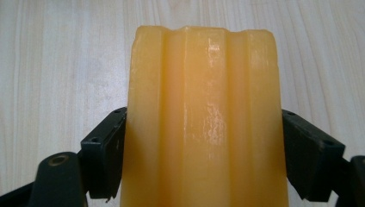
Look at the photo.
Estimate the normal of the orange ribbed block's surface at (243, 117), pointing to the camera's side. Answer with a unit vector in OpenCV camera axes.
x=-0.02, y=-0.18, z=-0.98
